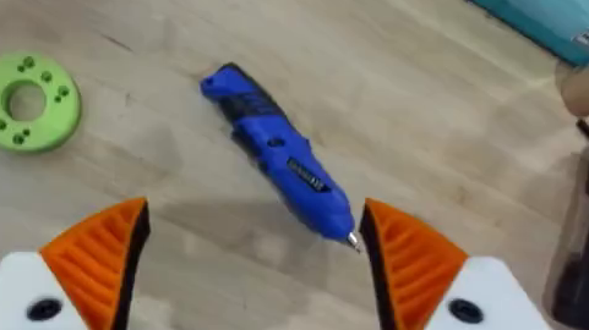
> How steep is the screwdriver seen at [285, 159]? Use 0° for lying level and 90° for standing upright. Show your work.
Ends: upper [218, 67]; lower [354, 252]
Axis, lower to upper (right, down, forward): (-0.59, -0.81, -0.08)
Up: (0.32, -0.10, -0.94)
Result: 2 degrees
